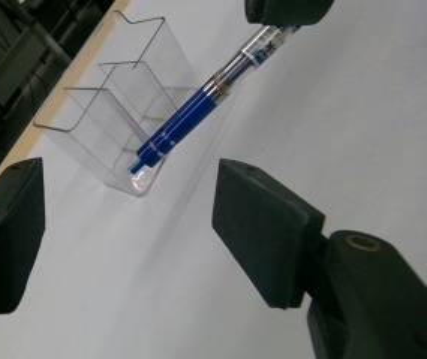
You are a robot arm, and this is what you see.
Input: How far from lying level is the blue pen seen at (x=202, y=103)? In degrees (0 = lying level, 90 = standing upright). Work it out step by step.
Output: Ends: left (x=131, y=173); right (x=288, y=18)
Axis, right to left (right, down, forward): x=-0.73, y=0.67, z=0.09
Up: x=-0.34, y=-0.50, z=-0.80
Result: 9°
